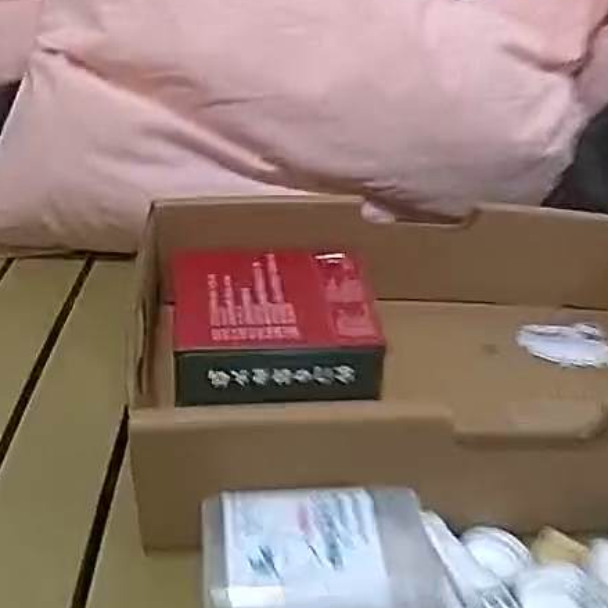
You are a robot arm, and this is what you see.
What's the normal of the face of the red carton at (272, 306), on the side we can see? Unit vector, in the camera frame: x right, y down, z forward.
[0.06, -0.86, -0.51]
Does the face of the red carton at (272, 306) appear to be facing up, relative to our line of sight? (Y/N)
Y
